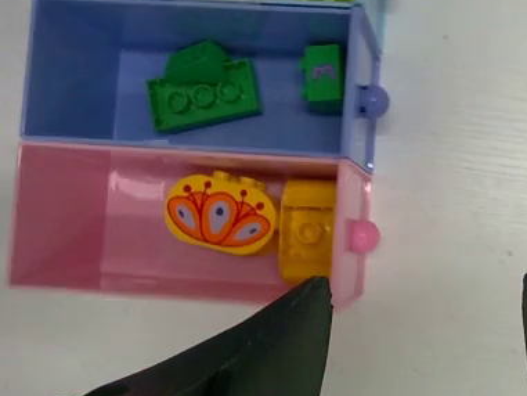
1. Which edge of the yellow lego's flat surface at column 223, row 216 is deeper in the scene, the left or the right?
left
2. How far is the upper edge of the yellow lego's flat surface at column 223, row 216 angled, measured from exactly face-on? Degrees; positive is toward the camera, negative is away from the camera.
-4
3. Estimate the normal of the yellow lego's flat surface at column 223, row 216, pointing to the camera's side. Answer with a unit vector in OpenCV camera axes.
x=-0.33, y=-0.10, z=-0.94
